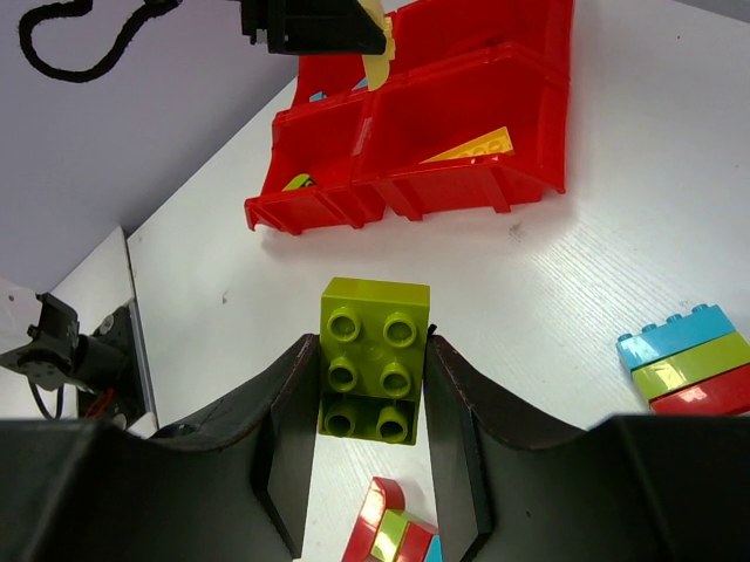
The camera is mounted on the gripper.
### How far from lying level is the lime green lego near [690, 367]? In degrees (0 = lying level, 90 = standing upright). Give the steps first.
Ends: right [748, 345]; left [638, 388]
Axis, left to right (right, down, forward): [0.84, -0.46, -0.28]
Up: [-0.49, -0.42, -0.77]
Result: 0 degrees

